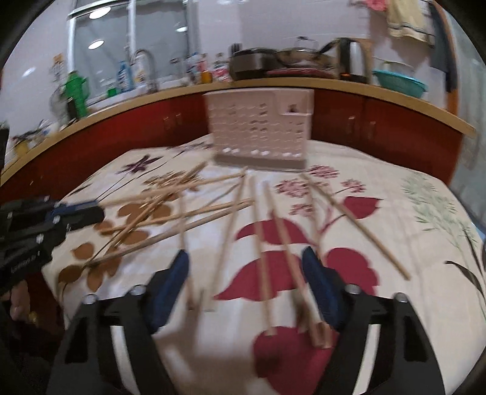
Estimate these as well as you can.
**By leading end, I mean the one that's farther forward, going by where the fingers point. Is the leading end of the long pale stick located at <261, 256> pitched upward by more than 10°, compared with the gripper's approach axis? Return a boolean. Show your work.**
Ends: upper <250, 177>; lower <270, 335>
Axis, lower to upper (right, down, forward): [-0.03, -0.56, 0.83]
Fingers: [0.00, -0.22, 0.98]
Result: True

